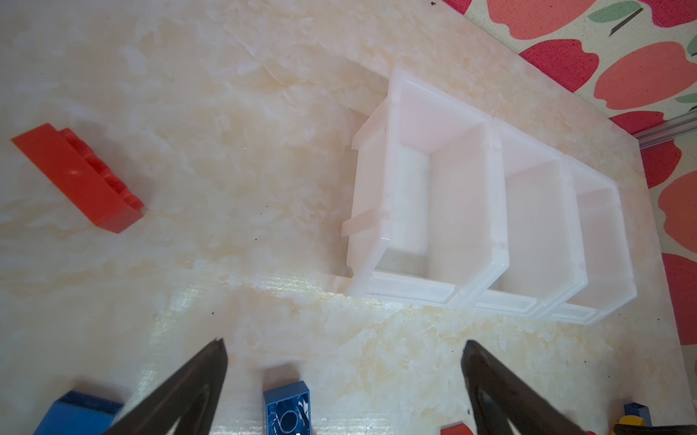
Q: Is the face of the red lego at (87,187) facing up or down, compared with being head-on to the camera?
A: up
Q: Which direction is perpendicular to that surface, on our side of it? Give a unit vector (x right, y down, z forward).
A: [0.39, -0.19, -0.90]
